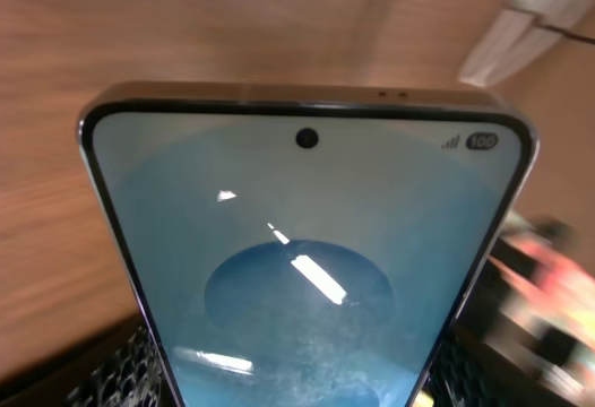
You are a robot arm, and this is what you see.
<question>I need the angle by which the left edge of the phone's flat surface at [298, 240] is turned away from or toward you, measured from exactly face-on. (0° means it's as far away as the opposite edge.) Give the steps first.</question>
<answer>Normal (right, down, forward): [-0.02, 0.56, -0.83]
Result: 1° away from me</answer>
